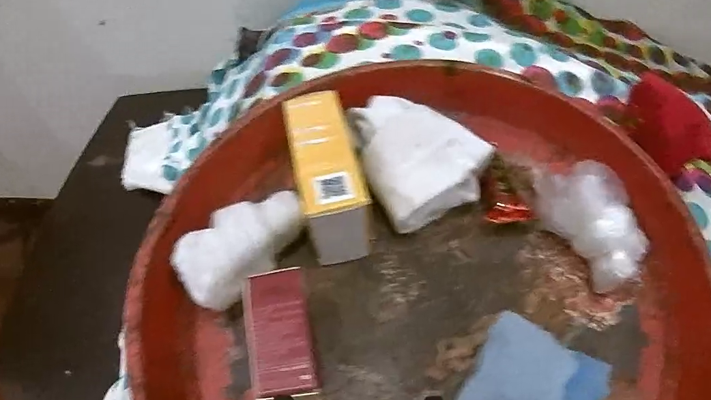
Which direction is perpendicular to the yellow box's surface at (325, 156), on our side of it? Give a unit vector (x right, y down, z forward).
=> (-0.07, -0.58, -0.81)
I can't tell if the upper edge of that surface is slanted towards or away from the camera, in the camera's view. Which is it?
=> away
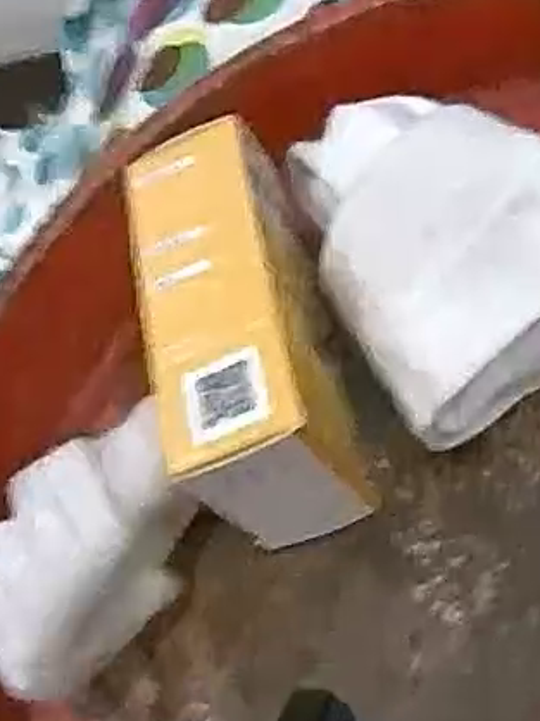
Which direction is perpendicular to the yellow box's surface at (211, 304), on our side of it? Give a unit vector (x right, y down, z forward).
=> (-0.41, -0.43, -0.81)
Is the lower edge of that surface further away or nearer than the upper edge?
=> nearer
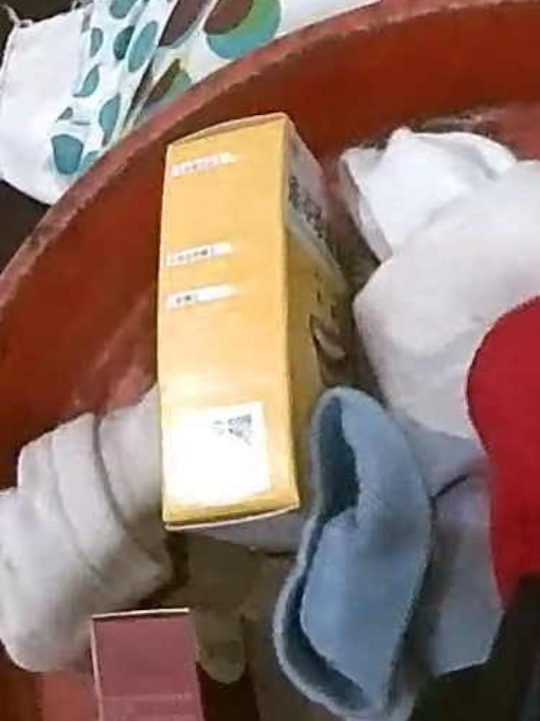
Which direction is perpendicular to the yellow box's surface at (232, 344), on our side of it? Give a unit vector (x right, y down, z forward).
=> (-0.38, -0.29, -0.88)
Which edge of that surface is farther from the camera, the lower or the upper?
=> upper
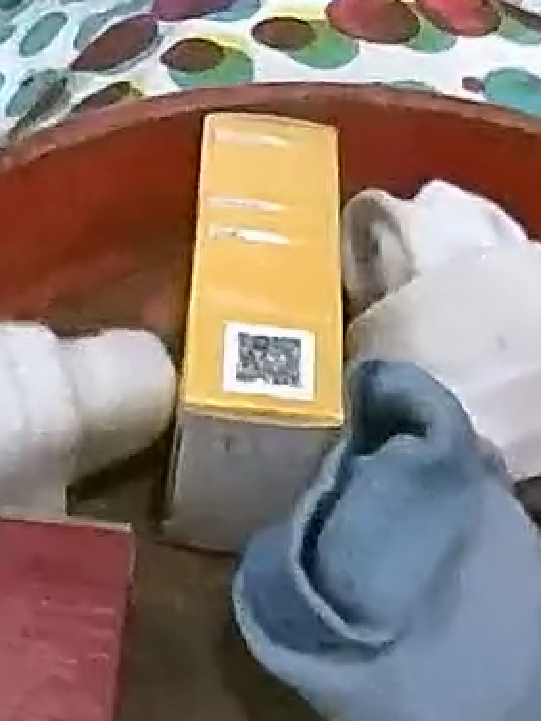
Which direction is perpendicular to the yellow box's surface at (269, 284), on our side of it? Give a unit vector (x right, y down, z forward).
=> (0.14, -0.62, -0.77)
